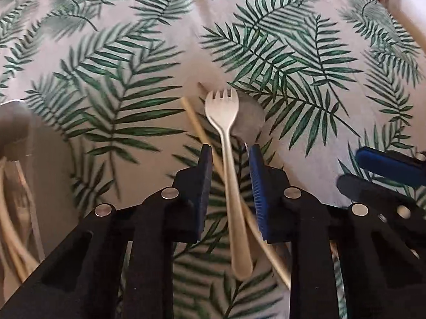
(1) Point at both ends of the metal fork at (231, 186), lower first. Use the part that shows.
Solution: (244, 280) and (219, 90)
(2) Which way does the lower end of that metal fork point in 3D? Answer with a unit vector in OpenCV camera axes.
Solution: [0.10, 0.99, -0.08]
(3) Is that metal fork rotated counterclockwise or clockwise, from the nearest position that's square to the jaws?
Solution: Counterclockwise.
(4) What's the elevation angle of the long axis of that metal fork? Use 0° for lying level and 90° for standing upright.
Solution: 11°.
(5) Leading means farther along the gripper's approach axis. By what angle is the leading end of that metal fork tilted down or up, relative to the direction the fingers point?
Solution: Up by 54°.
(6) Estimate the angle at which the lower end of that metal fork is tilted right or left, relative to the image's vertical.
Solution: Right by 7°.
